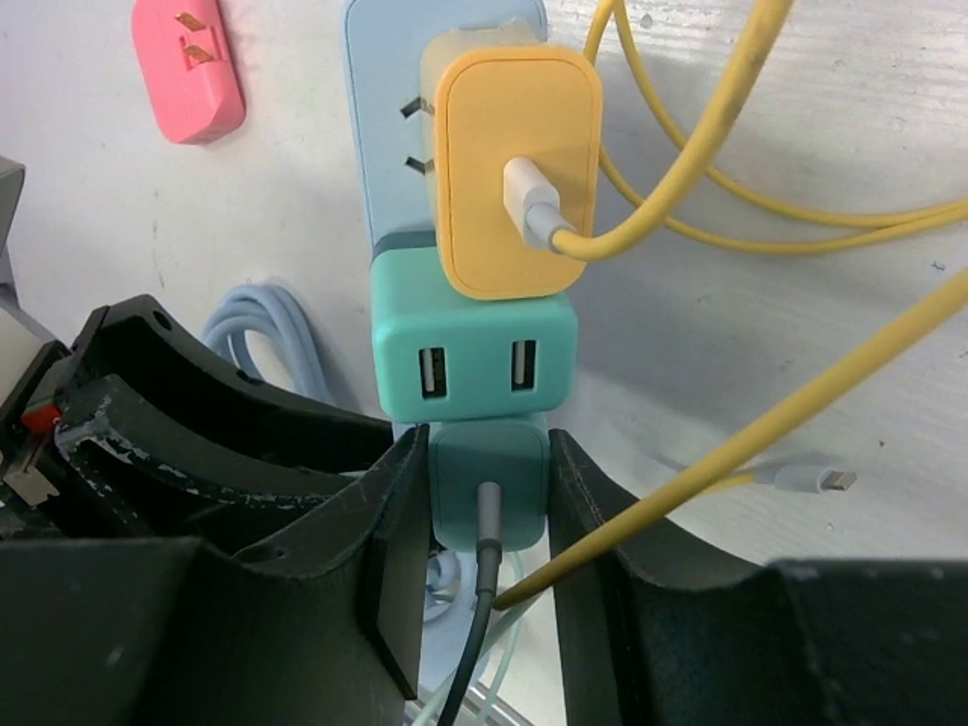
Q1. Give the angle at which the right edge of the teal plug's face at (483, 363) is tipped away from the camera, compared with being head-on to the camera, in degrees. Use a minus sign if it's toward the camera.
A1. 4

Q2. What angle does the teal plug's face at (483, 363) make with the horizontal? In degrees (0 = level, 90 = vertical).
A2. 40 degrees

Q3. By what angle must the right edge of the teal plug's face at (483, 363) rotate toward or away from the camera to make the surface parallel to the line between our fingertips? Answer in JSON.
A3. {"turn": "toward", "degrees": 5}

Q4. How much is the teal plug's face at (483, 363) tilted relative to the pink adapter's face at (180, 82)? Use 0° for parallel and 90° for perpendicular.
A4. 37 degrees

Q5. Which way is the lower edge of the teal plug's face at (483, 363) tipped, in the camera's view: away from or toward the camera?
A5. away

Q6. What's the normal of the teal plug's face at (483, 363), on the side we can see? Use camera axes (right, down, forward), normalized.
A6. x=0.06, y=0.44, z=-0.90

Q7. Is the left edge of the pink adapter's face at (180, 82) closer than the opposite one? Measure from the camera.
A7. no

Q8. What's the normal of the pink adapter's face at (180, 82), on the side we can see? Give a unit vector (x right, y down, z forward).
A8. x=-0.55, y=0.29, z=-0.78

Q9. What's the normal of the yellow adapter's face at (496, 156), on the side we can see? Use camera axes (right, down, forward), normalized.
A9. x=0.01, y=0.51, z=-0.86

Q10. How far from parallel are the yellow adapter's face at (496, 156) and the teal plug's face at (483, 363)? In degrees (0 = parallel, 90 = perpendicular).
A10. 5 degrees

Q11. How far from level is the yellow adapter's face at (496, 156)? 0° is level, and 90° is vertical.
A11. 39 degrees

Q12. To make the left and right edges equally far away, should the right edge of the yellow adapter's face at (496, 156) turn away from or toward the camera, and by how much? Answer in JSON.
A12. {"turn": "toward", "degrees": 2}

